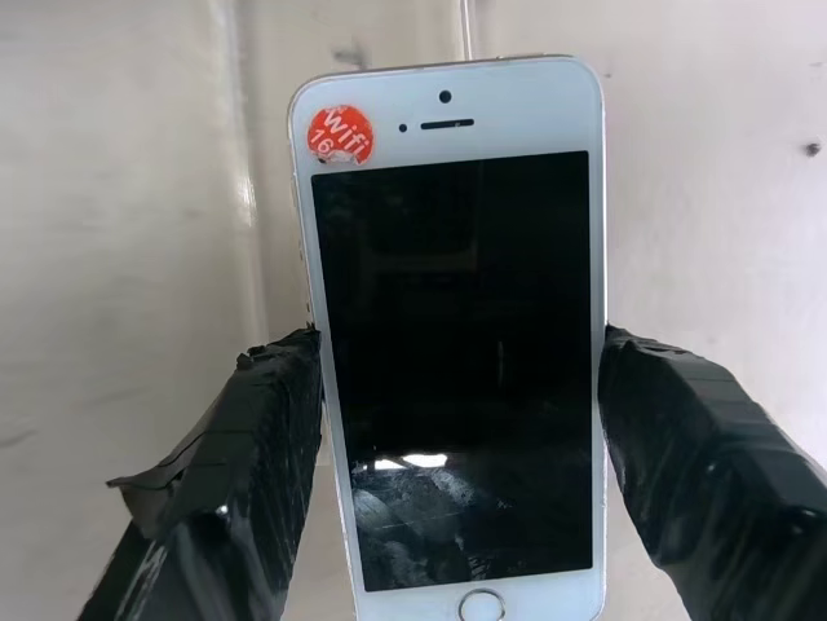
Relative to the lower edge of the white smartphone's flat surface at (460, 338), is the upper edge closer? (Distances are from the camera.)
Yep

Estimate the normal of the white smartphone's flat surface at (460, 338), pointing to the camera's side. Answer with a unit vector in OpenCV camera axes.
[0.03, 0.14, -0.99]

